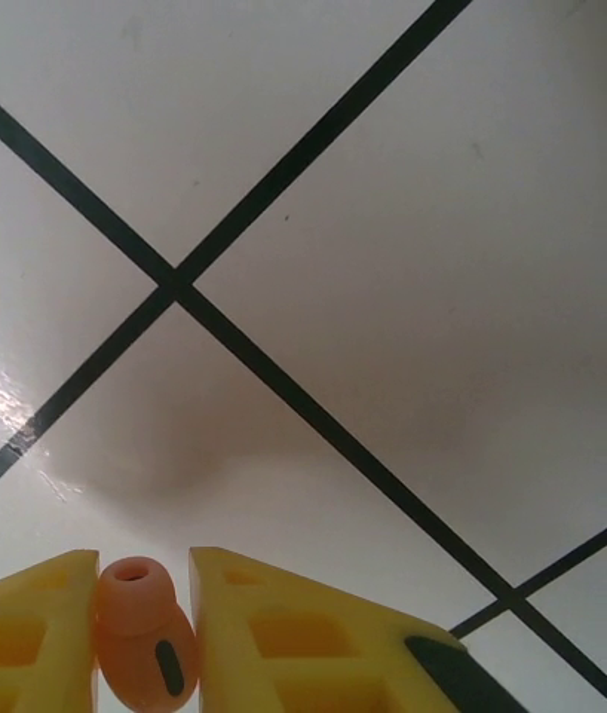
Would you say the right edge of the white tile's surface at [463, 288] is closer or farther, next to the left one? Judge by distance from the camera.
farther
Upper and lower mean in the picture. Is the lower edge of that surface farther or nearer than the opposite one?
farther
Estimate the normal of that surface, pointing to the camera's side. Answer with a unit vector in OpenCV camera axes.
[0.23, 0.36, -0.90]
